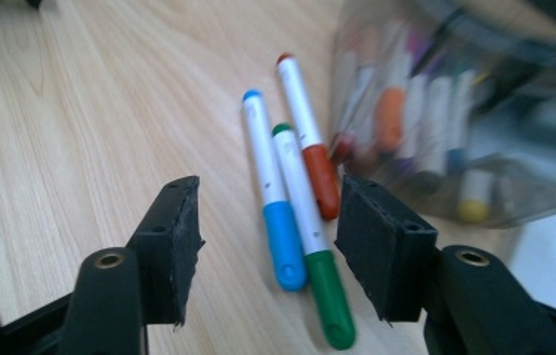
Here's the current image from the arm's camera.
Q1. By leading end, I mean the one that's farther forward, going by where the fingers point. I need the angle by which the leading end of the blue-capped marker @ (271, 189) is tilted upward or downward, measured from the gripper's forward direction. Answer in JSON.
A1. {"direction": "up", "degrees": 43}

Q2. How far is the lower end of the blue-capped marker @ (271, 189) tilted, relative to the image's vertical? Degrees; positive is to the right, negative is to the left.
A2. 13

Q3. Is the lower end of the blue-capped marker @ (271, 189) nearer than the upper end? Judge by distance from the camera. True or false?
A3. true

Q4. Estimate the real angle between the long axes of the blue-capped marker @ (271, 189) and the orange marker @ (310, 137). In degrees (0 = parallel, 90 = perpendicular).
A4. 0 degrees

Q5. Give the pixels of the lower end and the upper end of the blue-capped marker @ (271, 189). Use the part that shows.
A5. (294, 291) and (249, 90)

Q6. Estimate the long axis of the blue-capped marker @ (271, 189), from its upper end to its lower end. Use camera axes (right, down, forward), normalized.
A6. (0.20, 0.86, -0.47)

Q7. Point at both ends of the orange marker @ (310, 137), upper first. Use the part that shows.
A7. (283, 54) and (335, 218)

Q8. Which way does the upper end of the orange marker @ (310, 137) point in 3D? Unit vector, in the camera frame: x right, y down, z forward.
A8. (-0.20, -0.86, 0.47)

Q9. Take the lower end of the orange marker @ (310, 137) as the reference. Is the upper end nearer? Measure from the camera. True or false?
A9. false

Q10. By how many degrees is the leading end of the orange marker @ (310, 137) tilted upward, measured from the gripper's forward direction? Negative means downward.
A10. 42

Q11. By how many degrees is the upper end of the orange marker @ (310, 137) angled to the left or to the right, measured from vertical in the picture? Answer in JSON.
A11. {"direction": "left", "degrees": 18}

